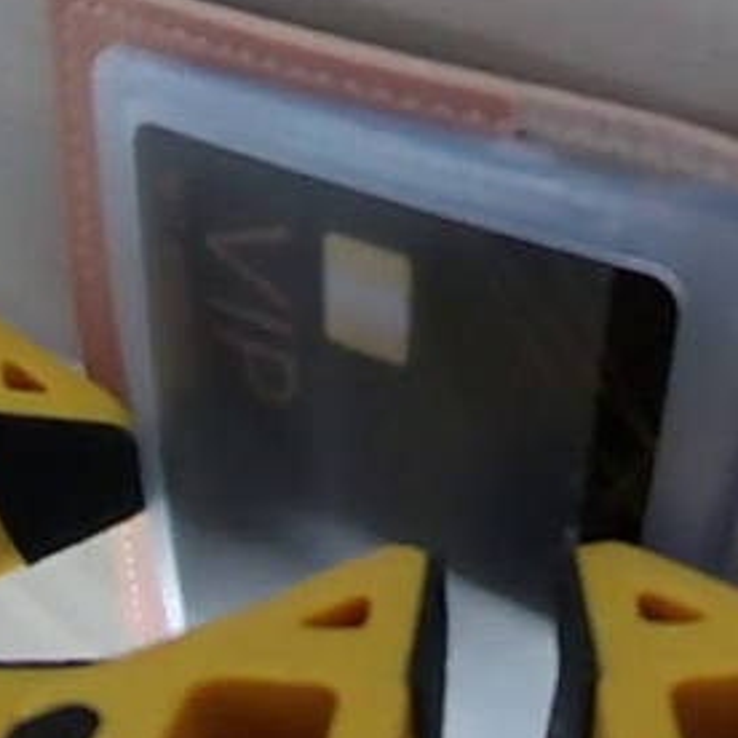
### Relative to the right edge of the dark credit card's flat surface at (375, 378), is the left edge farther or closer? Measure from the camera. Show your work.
Normal (right, down, forward): [-0.58, 0.42, -0.70]
Result: farther

